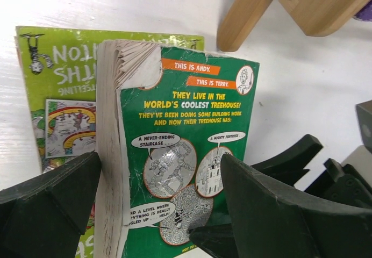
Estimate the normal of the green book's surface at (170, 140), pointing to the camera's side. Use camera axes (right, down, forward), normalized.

x=0.59, y=0.27, z=-0.76

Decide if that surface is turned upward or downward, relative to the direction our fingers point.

up

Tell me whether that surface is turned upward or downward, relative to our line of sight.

down

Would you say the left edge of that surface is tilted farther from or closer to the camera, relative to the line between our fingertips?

closer

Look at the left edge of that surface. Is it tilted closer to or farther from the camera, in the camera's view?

closer

